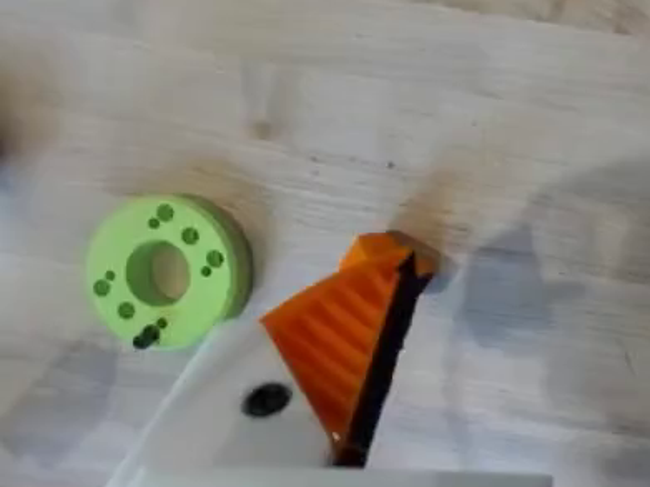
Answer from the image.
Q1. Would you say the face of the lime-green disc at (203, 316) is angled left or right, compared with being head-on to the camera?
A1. left

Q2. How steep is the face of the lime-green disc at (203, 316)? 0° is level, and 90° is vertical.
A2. 1°

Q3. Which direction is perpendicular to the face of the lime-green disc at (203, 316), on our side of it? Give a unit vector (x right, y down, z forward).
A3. [-0.37, 0.04, -0.93]

